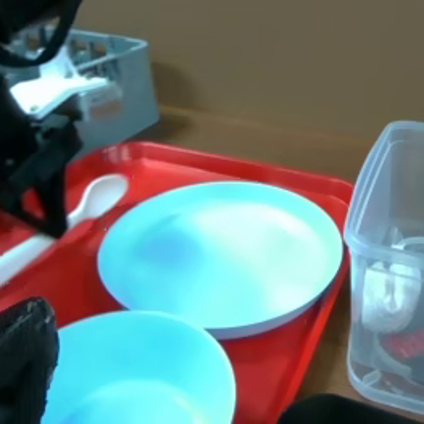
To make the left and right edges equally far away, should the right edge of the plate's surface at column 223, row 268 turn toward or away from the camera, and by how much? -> Turn it 4 degrees away from the camera
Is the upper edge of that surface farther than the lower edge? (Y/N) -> Y
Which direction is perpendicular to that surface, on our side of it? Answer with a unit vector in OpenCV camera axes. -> (-0.05, -0.83, -0.56)
